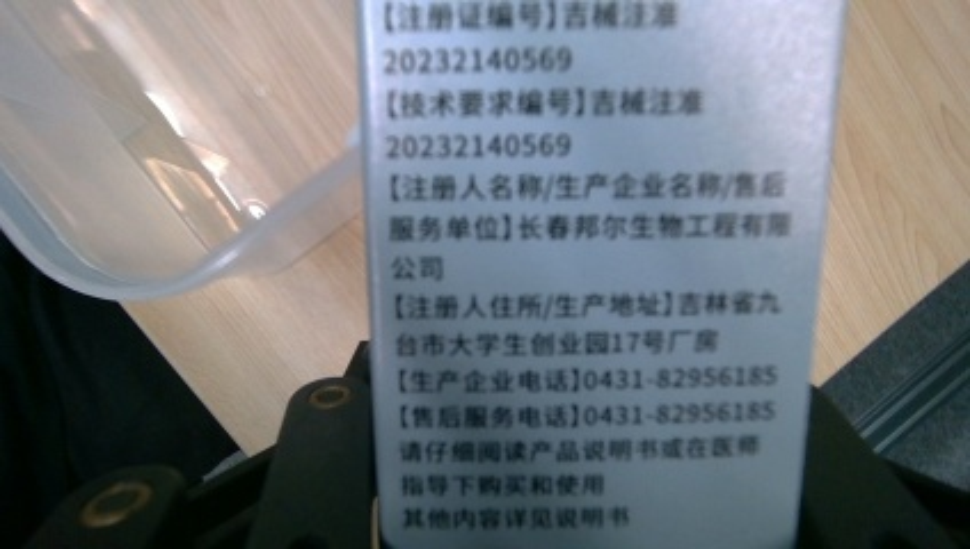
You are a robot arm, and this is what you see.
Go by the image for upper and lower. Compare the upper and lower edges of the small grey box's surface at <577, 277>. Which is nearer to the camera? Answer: upper
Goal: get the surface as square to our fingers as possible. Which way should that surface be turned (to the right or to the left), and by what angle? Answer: turn it right by 1 degree
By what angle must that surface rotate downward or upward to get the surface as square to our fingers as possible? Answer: turn it down by 8 degrees
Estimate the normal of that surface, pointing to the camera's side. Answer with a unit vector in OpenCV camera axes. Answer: x=-0.02, y=0.17, z=-0.98
